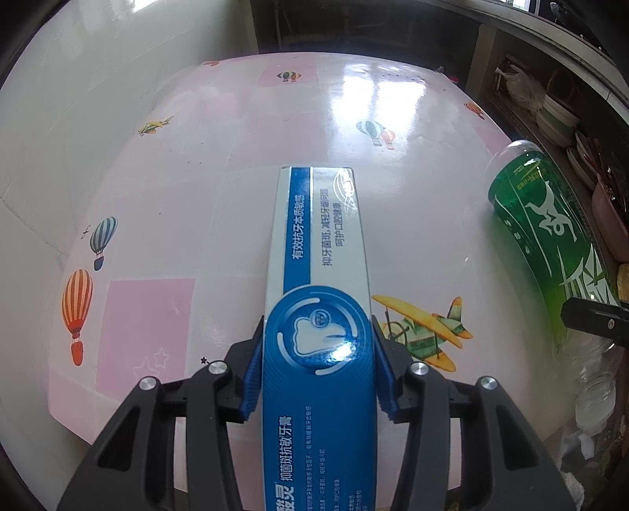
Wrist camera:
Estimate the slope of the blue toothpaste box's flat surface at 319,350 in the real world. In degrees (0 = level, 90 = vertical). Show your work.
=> Normal (right, down, forward): [-0.01, -0.55, -0.83]
Up: [-0.04, -0.47, -0.88]
Result: 6°
